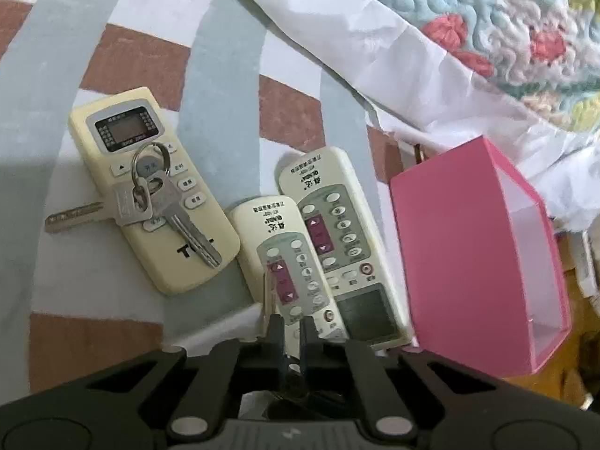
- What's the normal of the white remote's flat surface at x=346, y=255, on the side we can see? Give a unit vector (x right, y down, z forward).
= (-0.44, 0.08, -0.90)
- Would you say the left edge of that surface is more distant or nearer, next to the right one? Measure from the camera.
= more distant
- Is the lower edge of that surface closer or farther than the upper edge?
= farther
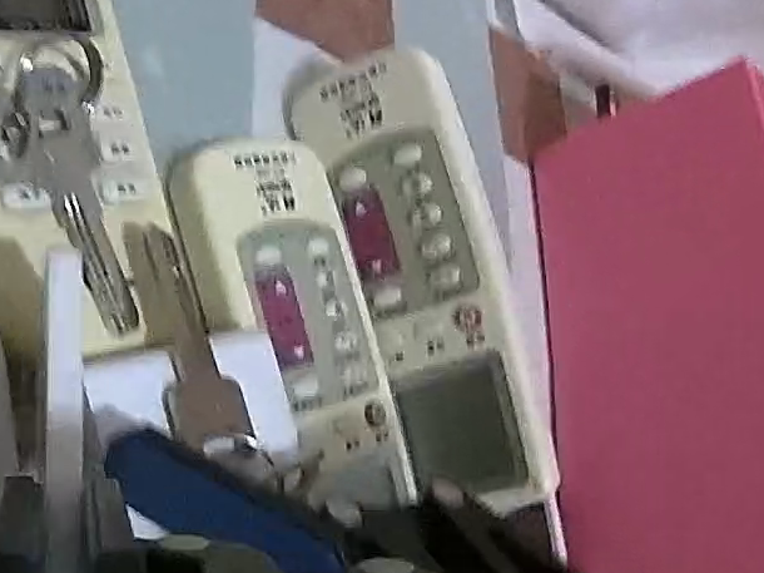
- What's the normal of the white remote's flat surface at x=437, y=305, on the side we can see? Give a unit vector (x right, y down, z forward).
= (-0.34, 0.01, -0.94)
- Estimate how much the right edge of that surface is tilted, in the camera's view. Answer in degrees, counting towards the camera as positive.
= 16
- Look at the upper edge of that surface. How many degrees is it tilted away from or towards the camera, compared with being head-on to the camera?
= towards by 2°
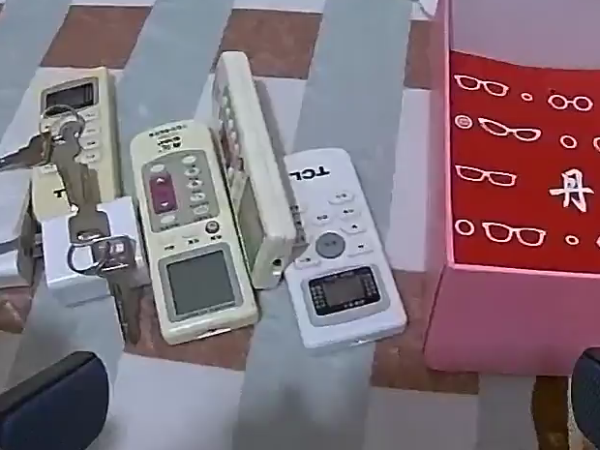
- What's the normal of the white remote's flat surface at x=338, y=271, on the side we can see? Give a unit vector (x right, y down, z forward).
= (-0.07, -0.52, -0.85)
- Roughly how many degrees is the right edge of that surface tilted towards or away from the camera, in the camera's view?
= towards by 2°
